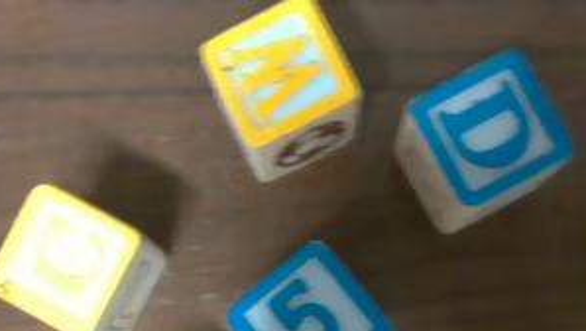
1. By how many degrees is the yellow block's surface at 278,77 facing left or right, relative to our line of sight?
left by 5 deg
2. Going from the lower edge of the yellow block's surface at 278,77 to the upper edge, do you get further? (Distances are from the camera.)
yep
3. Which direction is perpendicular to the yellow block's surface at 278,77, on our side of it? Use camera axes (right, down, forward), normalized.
x=-0.06, y=-0.29, z=-0.96
